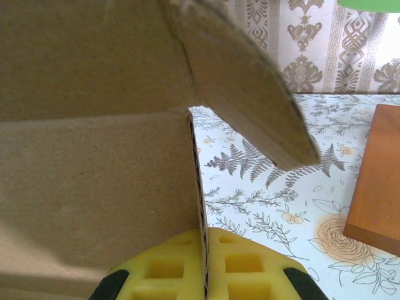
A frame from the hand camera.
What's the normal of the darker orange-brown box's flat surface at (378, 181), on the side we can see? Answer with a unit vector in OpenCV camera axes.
x=-0.16, y=-0.78, z=-0.60

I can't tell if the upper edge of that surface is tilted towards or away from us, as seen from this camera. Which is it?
Away

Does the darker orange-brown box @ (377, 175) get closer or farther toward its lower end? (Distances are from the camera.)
Closer

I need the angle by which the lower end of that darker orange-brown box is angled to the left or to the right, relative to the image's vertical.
6° left

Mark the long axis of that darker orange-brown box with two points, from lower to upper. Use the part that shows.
(370, 247) and (384, 104)

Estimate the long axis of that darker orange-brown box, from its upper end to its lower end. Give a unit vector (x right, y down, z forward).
x=-0.52, y=0.58, z=-0.62

